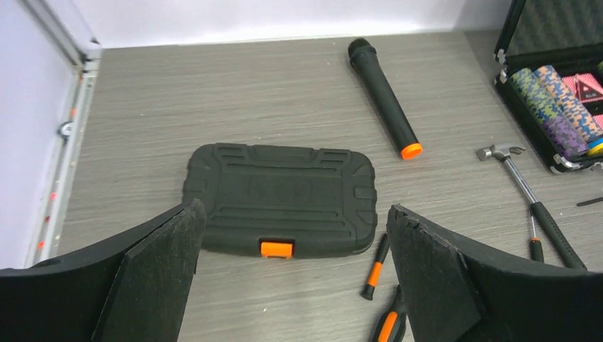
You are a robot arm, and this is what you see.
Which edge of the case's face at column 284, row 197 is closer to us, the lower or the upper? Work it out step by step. Normal (right, down, forward): [0.04, -0.46, -0.89]
Result: The lower edge.
